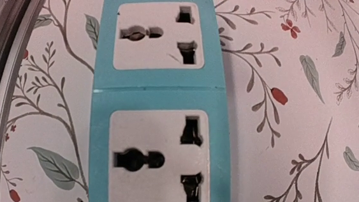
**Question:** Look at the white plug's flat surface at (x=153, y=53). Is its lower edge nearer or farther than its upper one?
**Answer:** nearer

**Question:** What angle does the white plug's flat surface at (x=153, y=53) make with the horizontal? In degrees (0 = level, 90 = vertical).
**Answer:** 0°

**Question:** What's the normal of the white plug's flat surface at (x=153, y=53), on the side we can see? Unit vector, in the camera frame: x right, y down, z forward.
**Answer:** (0.08, -0.32, -0.94)

